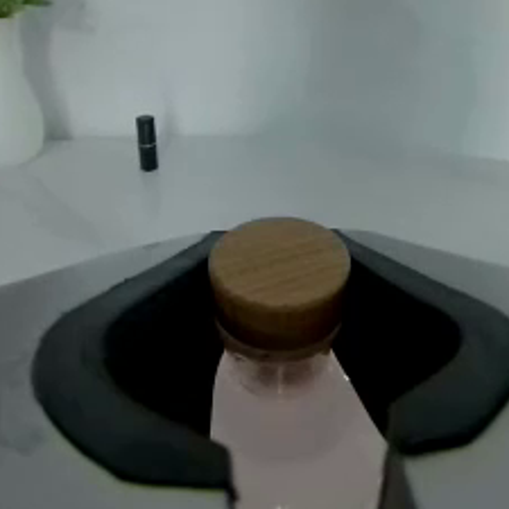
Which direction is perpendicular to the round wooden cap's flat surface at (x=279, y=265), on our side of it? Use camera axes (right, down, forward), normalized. x=0.03, y=-0.61, z=-0.79
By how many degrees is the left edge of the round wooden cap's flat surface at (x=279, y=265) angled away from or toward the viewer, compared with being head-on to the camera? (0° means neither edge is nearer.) Toward the viewer by 5 deg.
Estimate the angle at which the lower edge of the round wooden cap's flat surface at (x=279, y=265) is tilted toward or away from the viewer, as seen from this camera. Toward the viewer by 36 deg.
